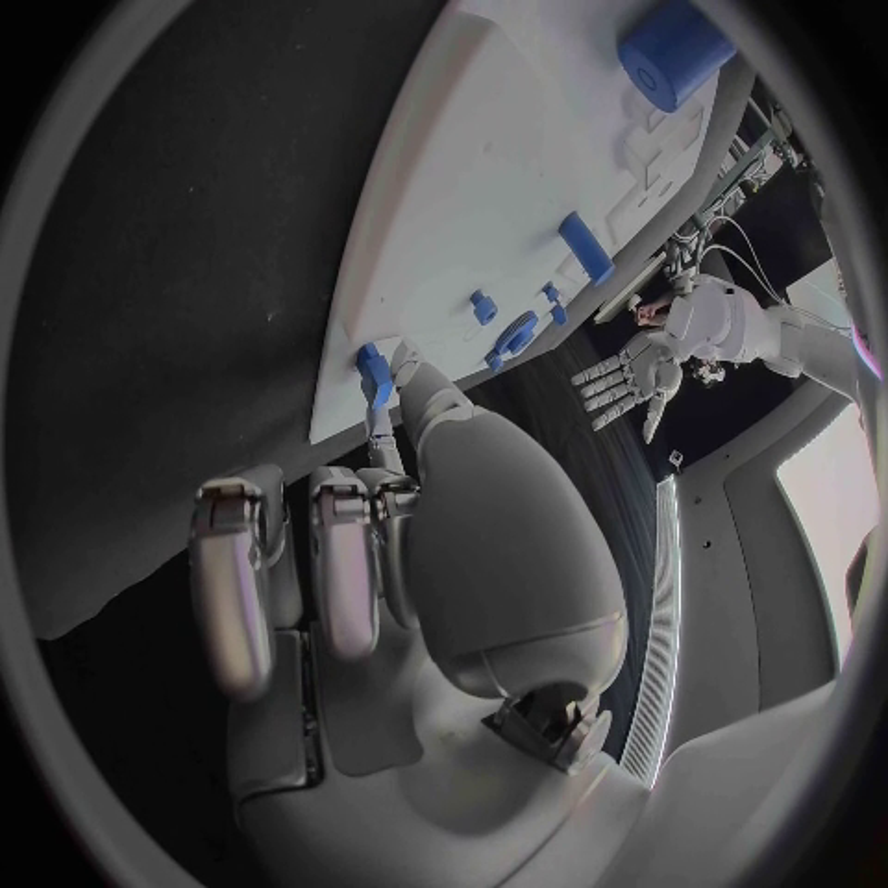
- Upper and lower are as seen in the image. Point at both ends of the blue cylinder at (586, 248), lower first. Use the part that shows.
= (607, 278) and (564, 219)
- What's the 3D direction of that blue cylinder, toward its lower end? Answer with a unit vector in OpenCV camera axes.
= x=0.50, y=0.86, z=-0.14
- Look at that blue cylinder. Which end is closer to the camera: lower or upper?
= Lower.
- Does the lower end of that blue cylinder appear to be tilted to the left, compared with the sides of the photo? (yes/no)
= No.
